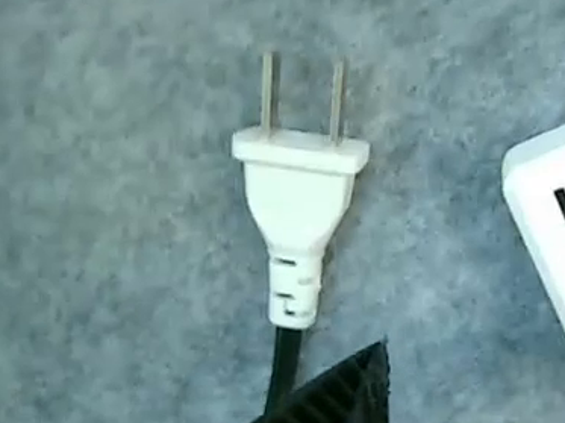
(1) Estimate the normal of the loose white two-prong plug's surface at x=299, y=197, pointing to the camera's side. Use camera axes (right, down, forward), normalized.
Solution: (-0.26, 0.33, -0.91)
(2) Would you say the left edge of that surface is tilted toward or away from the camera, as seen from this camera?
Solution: Away from the camera.
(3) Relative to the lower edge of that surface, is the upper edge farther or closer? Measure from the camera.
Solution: Closer.
